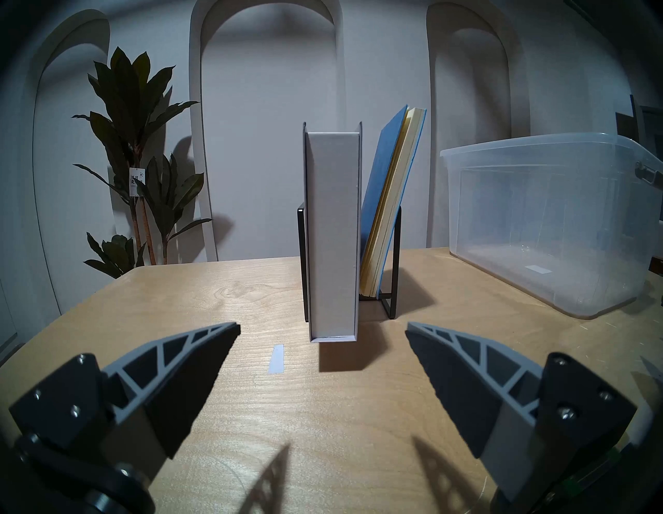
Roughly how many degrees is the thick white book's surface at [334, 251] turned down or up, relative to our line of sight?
15 degrees down.

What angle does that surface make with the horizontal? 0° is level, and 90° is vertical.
89 degrees.

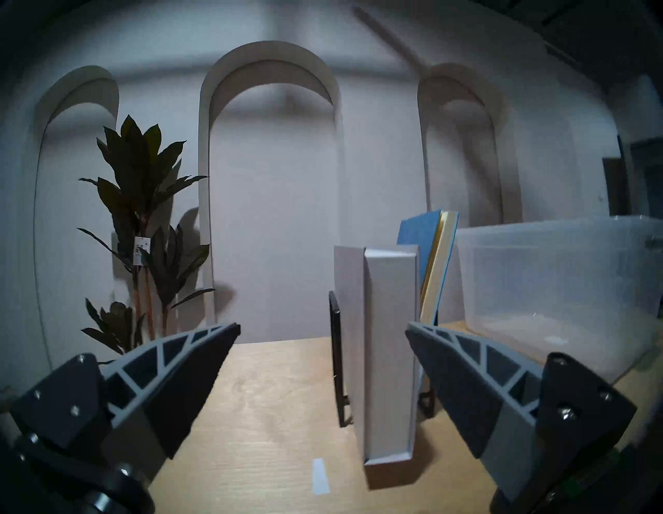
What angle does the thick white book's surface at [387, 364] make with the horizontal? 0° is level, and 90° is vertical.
89 degrees.

